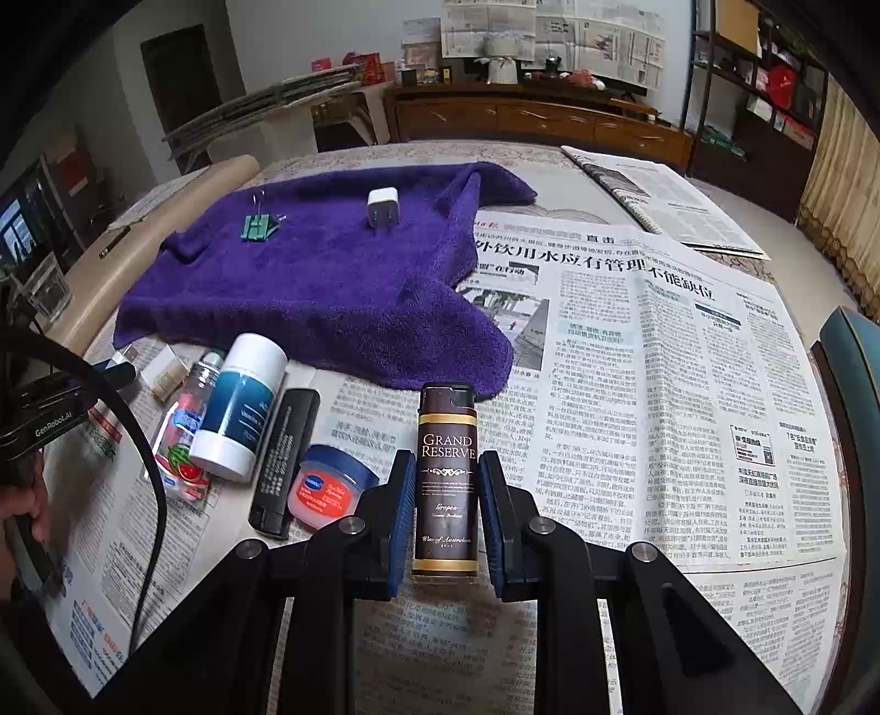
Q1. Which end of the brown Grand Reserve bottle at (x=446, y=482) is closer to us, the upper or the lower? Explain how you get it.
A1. Ends: upper (x=449, y=382); lower (x=443, y=581)
Axis, lower to upper (right, down, forward): [0.04, -0.82, 0.57]
Result: lower

